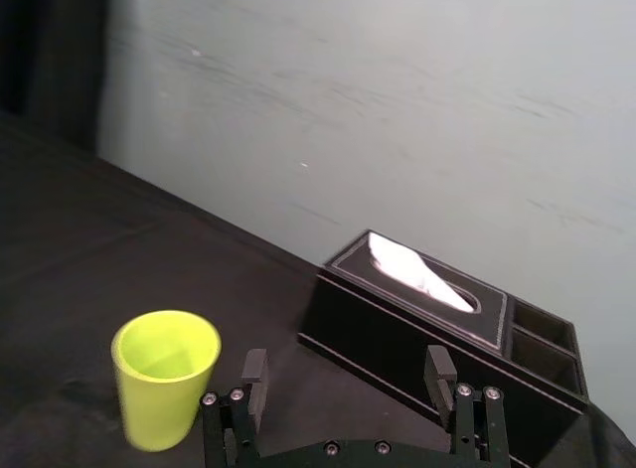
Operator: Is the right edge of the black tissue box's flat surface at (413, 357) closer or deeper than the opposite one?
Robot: Closer.
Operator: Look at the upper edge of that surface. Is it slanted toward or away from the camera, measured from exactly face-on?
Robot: Toward the camera.
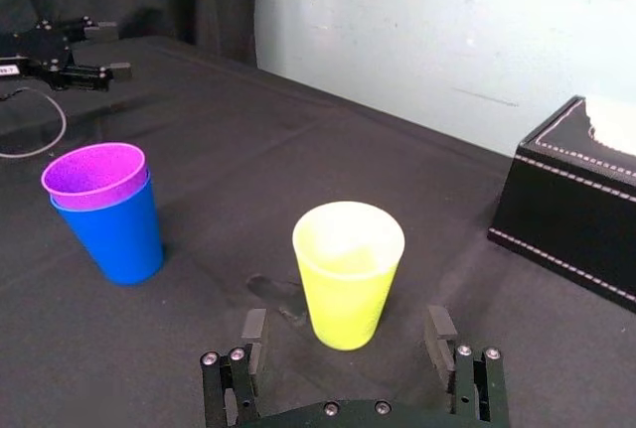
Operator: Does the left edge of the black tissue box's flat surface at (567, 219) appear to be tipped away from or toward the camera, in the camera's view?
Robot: Away from the camera.
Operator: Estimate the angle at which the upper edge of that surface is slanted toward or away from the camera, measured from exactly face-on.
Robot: Toward the camera by 31°.
